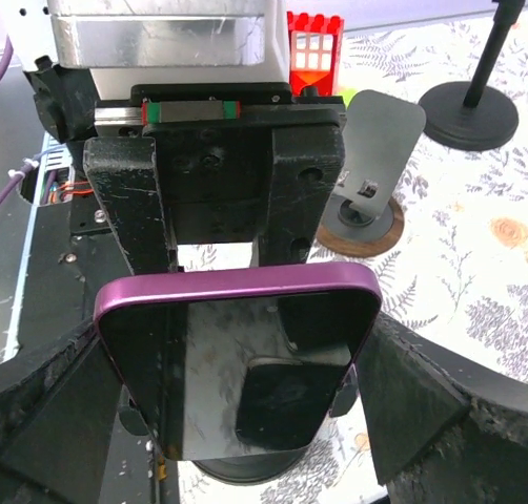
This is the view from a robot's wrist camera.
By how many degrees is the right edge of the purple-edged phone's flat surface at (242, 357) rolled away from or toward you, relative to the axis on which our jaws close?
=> 5° away from me
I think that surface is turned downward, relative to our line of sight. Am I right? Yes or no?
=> Yes
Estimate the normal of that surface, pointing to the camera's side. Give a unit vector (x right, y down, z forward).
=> (0.11, 0.73, -0.67)
